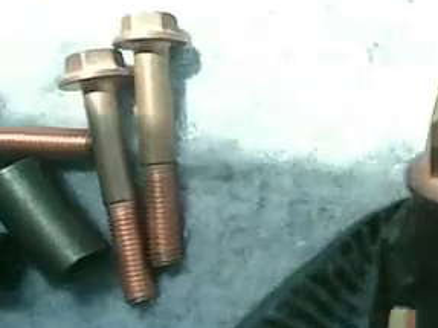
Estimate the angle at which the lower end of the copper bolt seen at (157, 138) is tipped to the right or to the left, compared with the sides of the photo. 5° right.
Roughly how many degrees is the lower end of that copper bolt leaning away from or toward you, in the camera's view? 2° toward.
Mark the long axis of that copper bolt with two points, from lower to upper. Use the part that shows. (168, 266) and (147, 12)
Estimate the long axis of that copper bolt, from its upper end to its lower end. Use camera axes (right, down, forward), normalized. [0.10, 1.00, 0.00]
